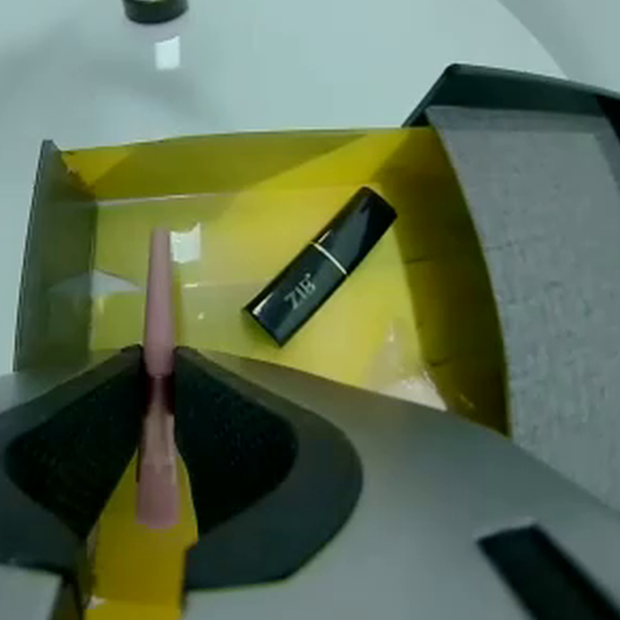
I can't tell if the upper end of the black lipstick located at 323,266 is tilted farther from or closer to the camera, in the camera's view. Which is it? Farther.
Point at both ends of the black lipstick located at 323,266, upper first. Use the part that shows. 383,198 and 260,328
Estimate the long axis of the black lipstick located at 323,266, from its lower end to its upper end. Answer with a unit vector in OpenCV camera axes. x=0.67, y=-0.69, z=0.25
